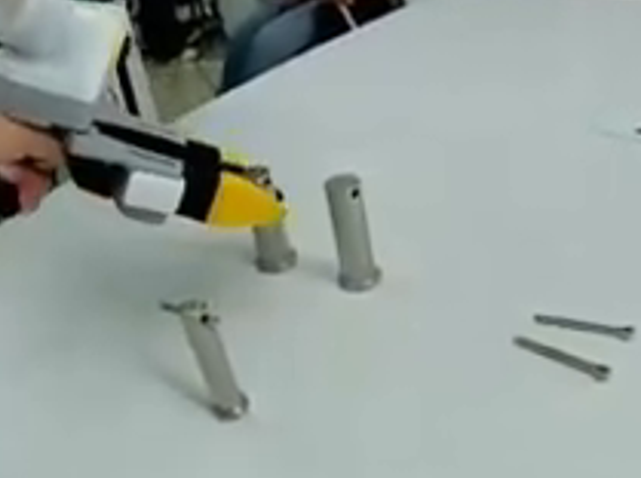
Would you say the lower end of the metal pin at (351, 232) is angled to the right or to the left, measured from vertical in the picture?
right
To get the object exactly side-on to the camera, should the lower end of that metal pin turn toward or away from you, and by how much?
turn it toward me by 30 deg
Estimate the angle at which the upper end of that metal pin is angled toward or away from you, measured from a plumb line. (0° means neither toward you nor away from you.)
0 deg
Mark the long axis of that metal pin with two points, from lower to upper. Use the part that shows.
(361, 290) and (341, 175)
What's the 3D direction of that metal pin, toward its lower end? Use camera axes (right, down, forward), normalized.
[0.17, 0.85, 0.49]
